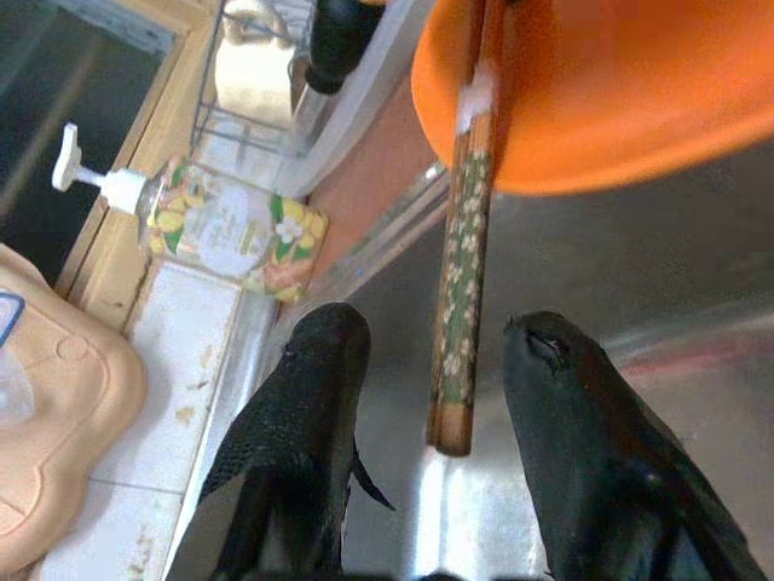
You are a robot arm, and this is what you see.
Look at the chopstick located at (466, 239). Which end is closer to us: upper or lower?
The lower end.
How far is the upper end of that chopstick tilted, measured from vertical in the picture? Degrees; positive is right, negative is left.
5
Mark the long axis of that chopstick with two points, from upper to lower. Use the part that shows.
(485, 0) and (447, 456)
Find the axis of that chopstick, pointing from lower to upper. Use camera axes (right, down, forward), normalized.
[0.14, -0.91, 0.40]
